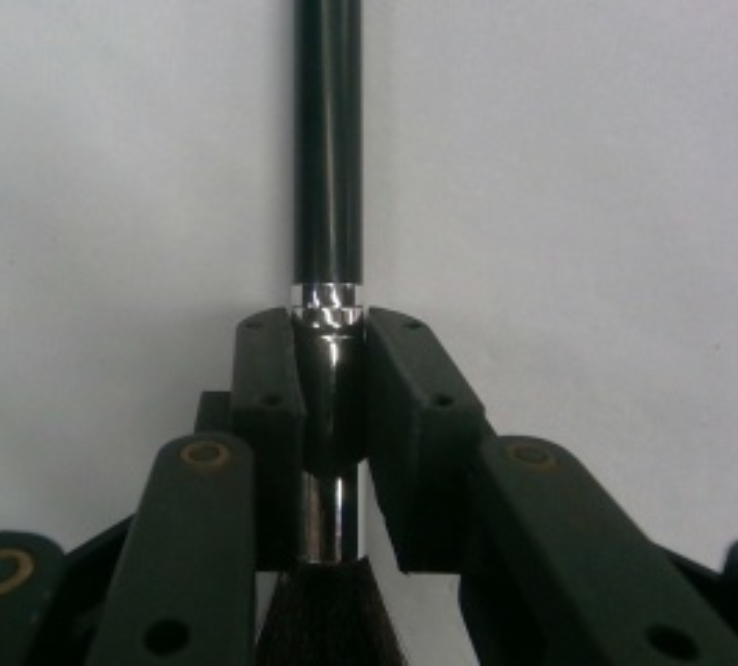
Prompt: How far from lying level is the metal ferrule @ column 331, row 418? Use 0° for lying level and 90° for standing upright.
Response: 3°

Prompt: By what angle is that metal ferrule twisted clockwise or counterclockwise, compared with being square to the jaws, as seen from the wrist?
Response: 2° CCW

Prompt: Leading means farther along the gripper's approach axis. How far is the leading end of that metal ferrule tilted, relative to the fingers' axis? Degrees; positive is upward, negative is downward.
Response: 75

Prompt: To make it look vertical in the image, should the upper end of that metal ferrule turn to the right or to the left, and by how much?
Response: turn it 2° right

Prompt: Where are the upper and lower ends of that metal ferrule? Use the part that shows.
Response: column 327, row 283 and column 335, row 562

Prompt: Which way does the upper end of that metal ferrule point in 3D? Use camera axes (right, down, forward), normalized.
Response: x=-0.02, y=-1.00, z=-0.06

